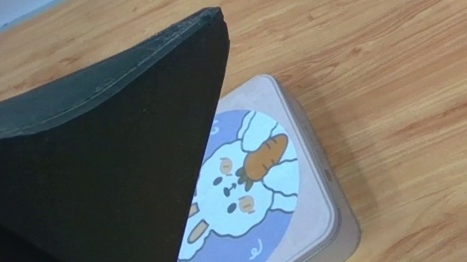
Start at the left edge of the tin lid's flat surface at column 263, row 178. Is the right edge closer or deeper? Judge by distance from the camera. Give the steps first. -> Normal (right, down, forward): [-0.52, -0.38, -0.76]
Result: Closer
